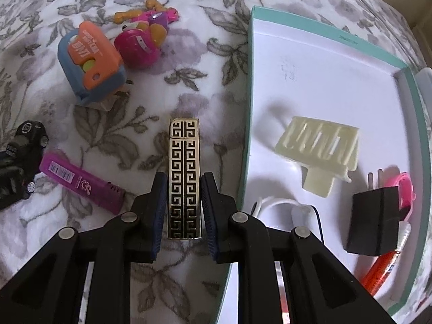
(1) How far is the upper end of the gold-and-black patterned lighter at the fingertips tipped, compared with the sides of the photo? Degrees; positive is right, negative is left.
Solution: 0
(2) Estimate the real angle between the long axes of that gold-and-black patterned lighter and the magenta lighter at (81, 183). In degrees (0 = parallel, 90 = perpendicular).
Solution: 69 degrees
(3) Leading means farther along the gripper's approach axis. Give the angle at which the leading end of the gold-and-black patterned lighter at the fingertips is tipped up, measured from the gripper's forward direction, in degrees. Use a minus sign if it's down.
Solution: 51
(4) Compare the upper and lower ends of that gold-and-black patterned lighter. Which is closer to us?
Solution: lower
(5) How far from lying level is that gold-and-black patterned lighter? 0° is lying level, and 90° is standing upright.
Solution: 5 degrees
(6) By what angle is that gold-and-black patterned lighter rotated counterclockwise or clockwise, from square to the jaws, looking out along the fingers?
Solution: 0 degrees
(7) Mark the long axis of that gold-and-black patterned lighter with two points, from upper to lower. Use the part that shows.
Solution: (184, 118) and (183, 239)
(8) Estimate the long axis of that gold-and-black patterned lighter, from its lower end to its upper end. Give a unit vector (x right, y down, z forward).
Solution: x=-0.05, y=-0.97, z=0.24
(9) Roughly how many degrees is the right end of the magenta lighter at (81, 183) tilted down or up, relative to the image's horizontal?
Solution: 31 degrees down
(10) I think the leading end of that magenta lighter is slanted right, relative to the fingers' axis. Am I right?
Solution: no
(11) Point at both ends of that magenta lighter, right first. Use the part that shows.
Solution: (123, 205) and (42, 158)
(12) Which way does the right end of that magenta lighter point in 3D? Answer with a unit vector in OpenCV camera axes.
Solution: x=0.94, y=0.34, z=0.04
